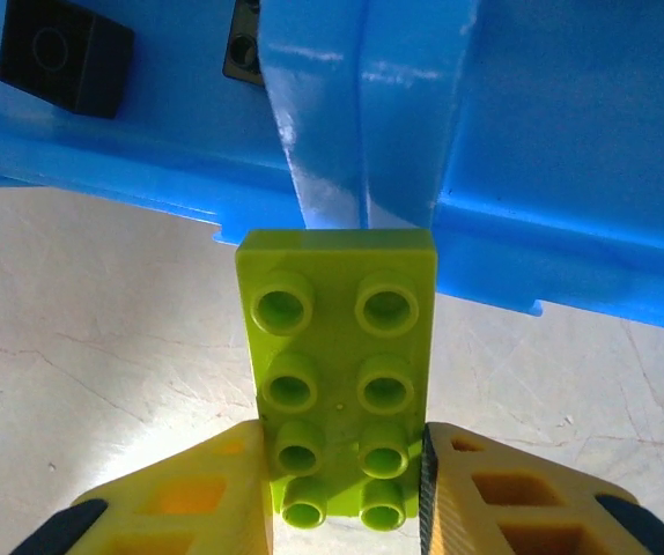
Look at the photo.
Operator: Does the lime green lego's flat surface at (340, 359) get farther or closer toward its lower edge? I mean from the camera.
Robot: farther
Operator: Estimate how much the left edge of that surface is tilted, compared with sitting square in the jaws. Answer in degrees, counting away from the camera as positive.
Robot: 3
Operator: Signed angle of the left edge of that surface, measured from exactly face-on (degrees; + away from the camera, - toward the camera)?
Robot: 4
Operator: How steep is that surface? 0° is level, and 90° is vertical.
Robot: 12 degrees
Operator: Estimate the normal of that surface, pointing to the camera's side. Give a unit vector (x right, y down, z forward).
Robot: (-0.08, 0.38, -0.92)
